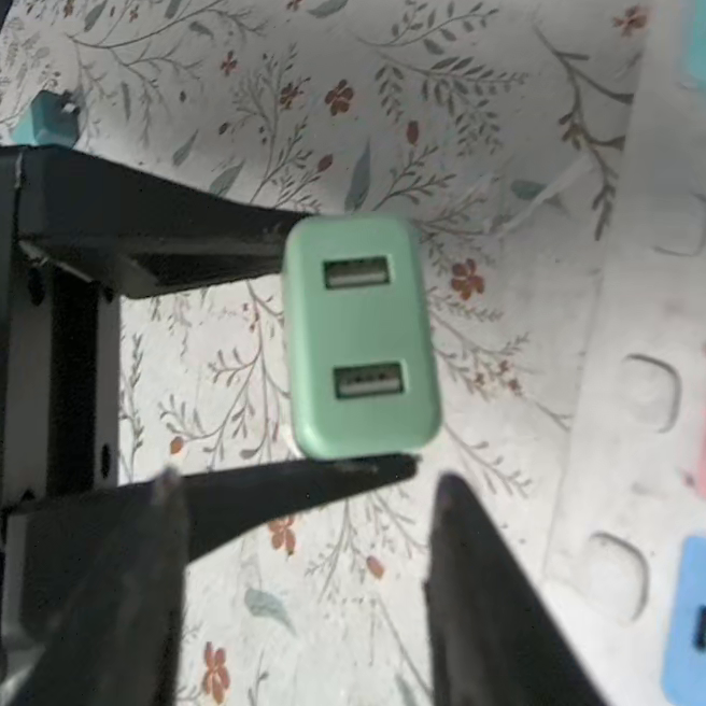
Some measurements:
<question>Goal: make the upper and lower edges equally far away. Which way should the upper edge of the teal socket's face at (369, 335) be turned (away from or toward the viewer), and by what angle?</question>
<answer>Turn it 7° toward the viewer</answer>
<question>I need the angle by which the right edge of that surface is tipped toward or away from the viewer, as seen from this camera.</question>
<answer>7° away</answer>
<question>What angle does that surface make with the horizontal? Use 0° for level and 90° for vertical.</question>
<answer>46°</answer>
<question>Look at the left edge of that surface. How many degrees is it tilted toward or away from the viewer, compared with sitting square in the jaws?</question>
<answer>2° toward</answer>
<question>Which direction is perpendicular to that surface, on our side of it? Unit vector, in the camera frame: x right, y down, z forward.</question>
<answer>(0.10, -0.10, -0.99)</answer>
